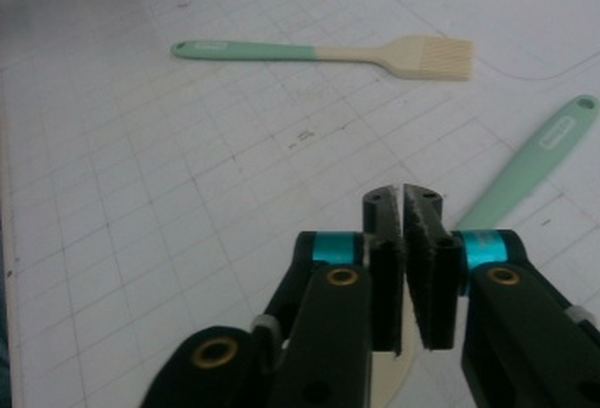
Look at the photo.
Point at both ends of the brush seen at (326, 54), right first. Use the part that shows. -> (471, 58) and (172, 50)
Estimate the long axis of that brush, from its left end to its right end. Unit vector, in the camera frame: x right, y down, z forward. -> (0.92, 0.12, -0.37)
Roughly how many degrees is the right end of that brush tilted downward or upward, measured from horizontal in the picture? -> Downward by 1°
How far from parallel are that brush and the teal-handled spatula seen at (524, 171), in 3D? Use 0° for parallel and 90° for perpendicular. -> 56°
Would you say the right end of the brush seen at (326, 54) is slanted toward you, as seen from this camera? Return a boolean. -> True
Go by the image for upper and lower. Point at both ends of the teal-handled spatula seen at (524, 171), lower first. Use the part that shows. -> (464, 234) and (594, 98)
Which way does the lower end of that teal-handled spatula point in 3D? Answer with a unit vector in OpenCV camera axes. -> (-0.75, 0.65, -0.14)
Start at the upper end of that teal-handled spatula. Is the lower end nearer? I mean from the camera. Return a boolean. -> True
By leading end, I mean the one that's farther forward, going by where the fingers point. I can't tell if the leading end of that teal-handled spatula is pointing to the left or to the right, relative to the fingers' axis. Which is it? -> To the right
